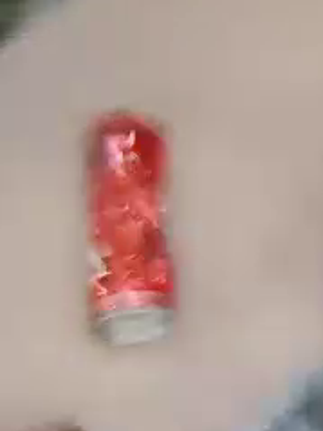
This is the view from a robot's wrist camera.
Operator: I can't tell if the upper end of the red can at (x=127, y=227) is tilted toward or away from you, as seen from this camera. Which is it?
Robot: Away
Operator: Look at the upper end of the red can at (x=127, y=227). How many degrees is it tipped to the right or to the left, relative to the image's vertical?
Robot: 1° left
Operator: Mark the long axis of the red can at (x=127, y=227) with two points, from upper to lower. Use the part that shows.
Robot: (x=130, y=111) and (x=134, y=342)
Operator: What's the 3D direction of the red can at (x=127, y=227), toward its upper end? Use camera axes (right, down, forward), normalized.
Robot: [-0.06, -0.86, 0.51]
